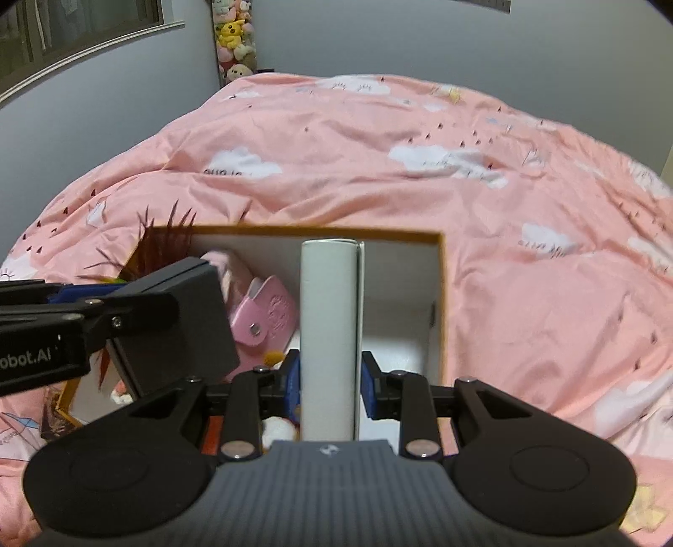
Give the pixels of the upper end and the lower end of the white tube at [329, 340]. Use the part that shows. [329, 239] and [328, 441]
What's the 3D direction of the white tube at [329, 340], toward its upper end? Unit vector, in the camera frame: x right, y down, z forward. [0.00, -1.00, 0.09]
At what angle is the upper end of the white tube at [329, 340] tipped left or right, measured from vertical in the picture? 0 degrees
